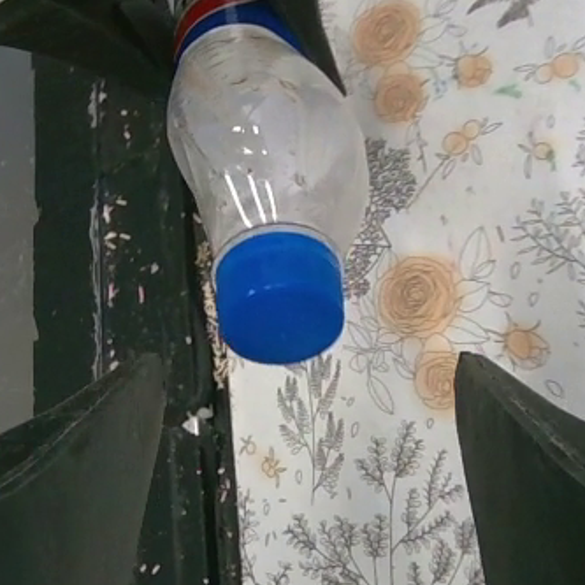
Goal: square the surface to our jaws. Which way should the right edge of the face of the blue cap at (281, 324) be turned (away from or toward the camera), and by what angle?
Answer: turn it 5° toward the camera
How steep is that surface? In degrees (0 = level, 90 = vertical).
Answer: 58°
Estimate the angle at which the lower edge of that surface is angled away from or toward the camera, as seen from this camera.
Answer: 40° away
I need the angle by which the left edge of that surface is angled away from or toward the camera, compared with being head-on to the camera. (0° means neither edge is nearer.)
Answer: 3° toward
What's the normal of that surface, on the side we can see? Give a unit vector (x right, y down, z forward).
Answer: x=0.05, y=0.60, z=-0.80
